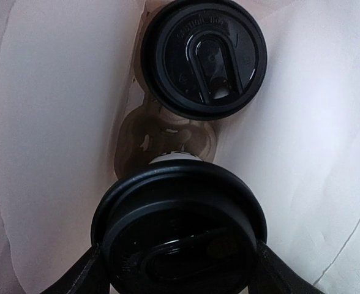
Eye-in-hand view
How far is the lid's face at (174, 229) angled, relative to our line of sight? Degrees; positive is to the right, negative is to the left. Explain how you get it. Normal (right, down, forward): (0.06, 0.12, -0.99)
Result: 2
